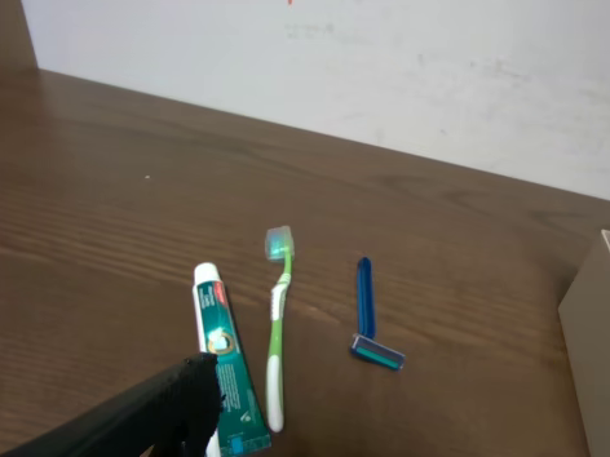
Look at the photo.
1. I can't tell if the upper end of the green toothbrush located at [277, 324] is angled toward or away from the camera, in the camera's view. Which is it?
away
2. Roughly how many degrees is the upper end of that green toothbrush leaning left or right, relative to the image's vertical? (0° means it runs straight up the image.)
3 degrees right
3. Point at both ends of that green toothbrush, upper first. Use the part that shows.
[283, 226] and [271, 432]
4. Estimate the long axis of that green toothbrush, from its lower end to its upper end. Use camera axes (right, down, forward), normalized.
[0.00, -0.57, 0.82]
